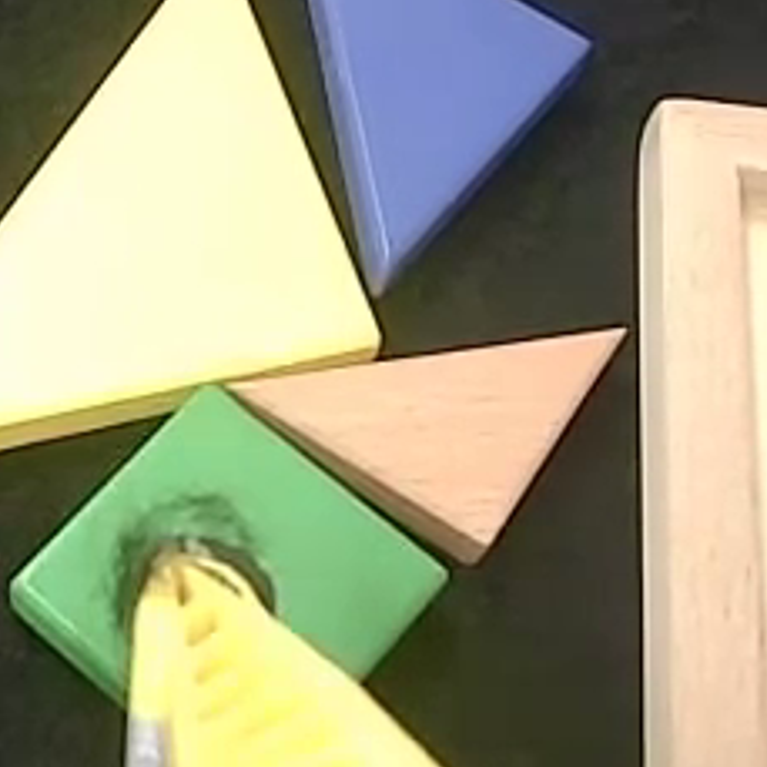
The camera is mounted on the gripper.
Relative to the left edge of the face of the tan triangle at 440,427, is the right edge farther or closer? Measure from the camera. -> farther
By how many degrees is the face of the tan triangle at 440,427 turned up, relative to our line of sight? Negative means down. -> 26
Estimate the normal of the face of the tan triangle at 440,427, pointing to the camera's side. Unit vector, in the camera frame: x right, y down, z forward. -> [0.29, -0.44, -0.85]
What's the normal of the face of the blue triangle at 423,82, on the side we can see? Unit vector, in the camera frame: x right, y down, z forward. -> [0.20, -0.38, -0.90]
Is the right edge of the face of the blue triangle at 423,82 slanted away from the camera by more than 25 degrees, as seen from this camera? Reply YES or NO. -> NO
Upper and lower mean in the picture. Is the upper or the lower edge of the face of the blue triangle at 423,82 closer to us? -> the lower edge
